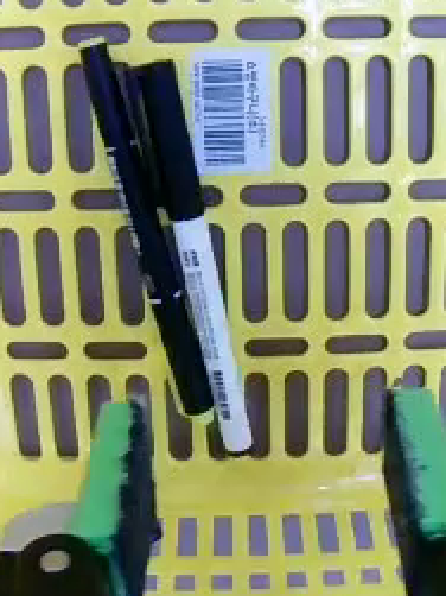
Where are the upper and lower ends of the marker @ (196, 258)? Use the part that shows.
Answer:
(152, 63) and (241, 452)
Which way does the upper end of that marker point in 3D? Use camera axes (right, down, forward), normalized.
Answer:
[-0.21, -0.93, -0.31]
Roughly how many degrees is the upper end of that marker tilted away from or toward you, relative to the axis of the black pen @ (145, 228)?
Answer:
Away by 3°
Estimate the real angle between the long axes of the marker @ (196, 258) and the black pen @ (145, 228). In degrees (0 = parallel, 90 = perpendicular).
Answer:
4°
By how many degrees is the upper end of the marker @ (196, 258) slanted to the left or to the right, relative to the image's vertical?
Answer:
Left by 13°
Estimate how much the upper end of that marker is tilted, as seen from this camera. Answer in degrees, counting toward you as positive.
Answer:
16
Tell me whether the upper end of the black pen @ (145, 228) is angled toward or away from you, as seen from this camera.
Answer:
Toward
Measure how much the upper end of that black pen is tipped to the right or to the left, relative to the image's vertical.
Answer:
Left by 17°
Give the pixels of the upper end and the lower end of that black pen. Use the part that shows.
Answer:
(91, 43) and (203, 413)
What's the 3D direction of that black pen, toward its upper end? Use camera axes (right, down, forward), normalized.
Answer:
[-0.26, -0.90, -0.35]
